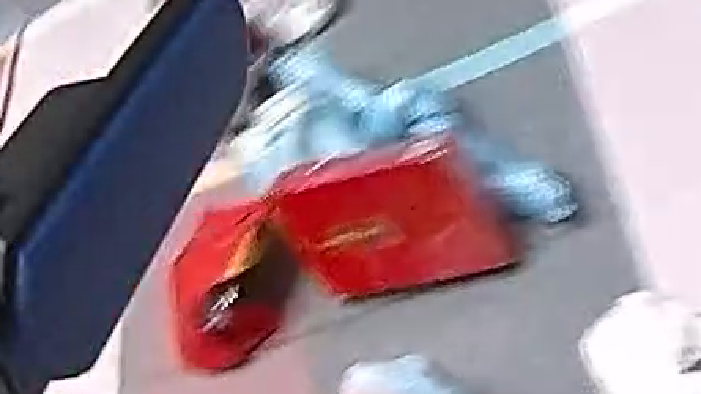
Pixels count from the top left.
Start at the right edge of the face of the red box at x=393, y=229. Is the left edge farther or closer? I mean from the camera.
Farther
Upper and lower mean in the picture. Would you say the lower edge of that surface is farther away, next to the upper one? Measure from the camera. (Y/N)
Y
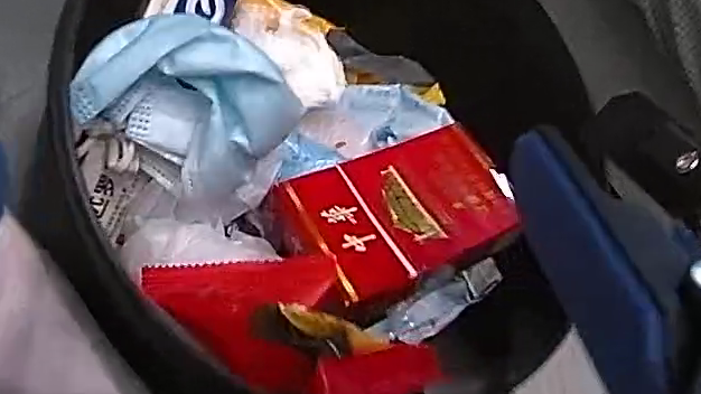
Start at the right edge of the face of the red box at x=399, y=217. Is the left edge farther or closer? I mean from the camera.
Closer
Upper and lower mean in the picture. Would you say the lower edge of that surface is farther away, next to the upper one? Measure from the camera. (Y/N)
N
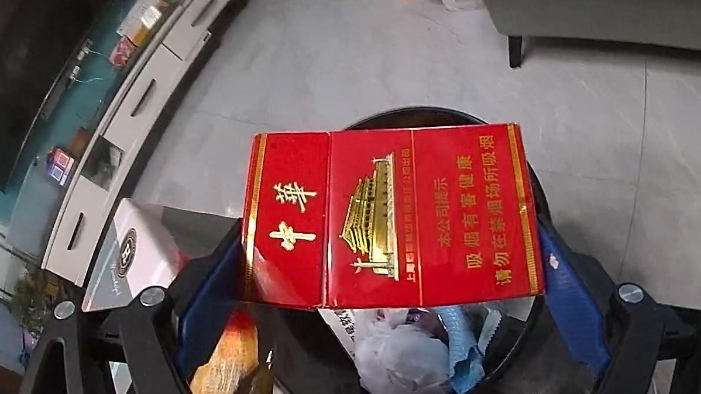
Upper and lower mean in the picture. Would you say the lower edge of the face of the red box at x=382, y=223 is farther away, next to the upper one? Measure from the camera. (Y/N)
N
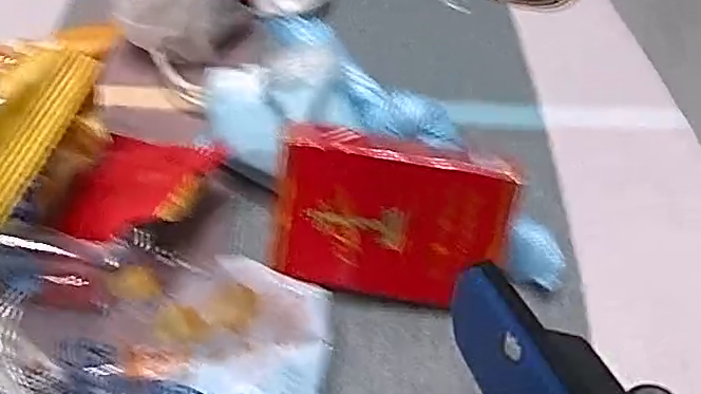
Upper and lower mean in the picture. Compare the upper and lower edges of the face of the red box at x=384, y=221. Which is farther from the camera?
Lower
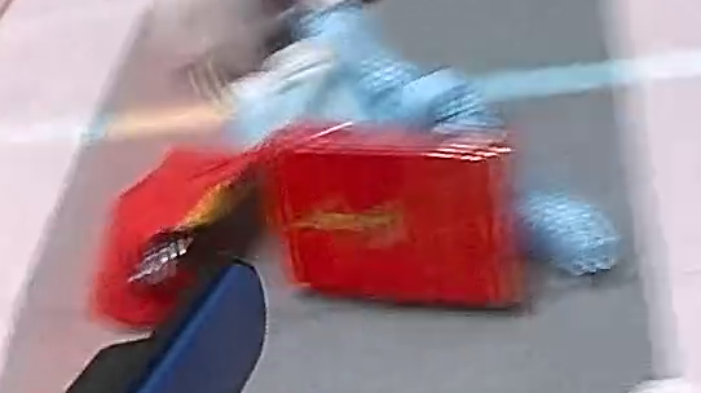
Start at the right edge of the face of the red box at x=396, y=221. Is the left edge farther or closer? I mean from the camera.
Farther
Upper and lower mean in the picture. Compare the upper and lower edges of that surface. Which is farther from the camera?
Lower
